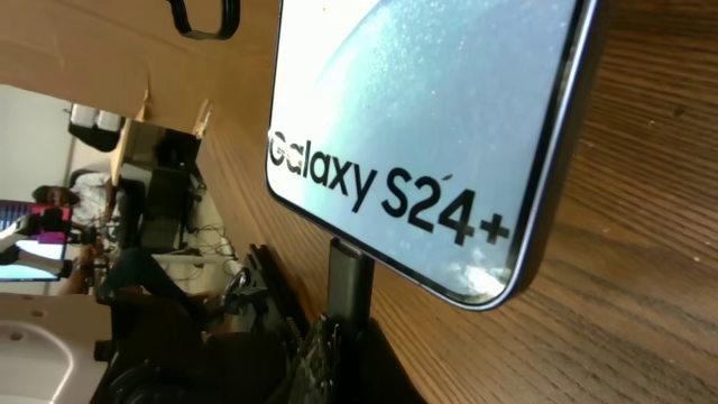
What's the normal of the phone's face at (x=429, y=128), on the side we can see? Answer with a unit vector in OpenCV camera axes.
[-0.73, 0.06, -0.68]
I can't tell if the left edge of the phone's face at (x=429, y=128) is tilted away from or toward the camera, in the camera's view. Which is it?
Away from the camera
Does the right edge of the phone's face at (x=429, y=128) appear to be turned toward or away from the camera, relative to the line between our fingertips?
Toward the camera
